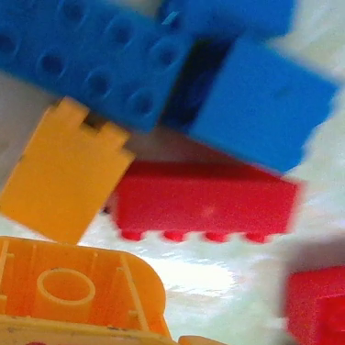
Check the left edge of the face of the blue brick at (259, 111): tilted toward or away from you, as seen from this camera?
Toward me

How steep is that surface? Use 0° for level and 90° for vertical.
1 deg

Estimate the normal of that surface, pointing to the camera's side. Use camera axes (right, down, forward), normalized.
(0.35, 0.21, -0.91)

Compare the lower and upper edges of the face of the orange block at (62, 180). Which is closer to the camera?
The upper edge

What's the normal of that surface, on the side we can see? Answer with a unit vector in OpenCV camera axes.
(0.33, 0.21, -0.92)

